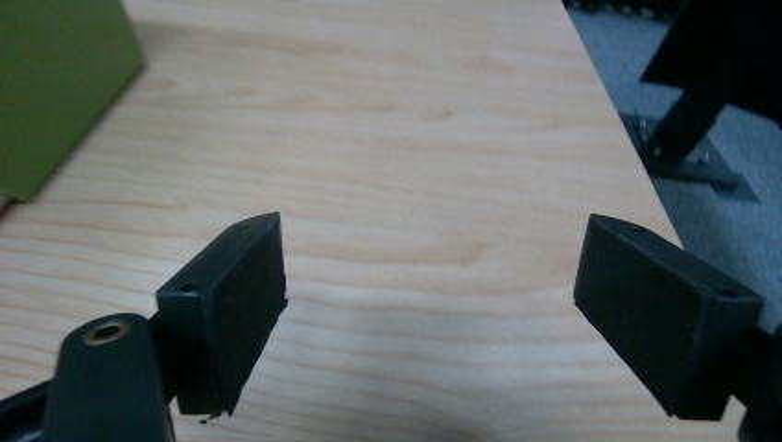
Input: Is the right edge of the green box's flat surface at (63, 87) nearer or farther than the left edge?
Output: farther
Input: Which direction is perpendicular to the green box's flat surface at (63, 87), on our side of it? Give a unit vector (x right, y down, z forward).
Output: [1.00, 0.07, 0.03]
